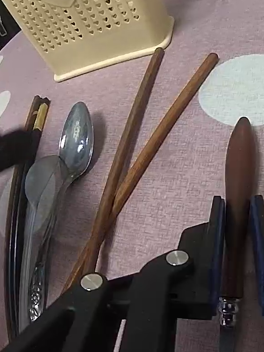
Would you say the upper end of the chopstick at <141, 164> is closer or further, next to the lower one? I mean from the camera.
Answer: Further.
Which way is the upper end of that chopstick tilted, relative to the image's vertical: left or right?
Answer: Right.
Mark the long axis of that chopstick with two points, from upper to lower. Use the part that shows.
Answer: <214, 53> and <78, 279>
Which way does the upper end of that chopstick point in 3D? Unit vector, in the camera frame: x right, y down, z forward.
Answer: (0.52, -0.83, 0.21)
